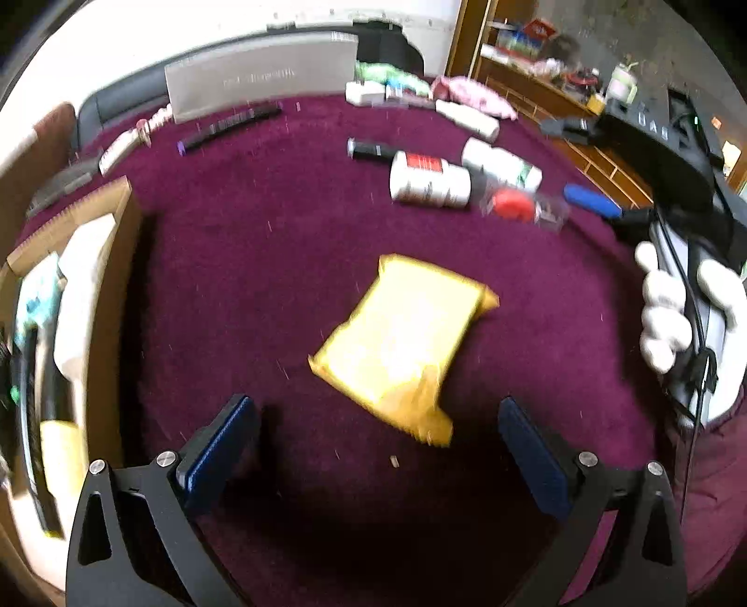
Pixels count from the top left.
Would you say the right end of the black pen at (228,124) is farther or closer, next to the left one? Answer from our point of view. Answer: Farther.
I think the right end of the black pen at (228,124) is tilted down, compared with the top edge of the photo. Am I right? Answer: No.
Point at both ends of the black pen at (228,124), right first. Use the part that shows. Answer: (280,105) and (177,149)
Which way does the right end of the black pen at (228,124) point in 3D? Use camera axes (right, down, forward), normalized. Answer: [0.63, -0.62, 0.48]
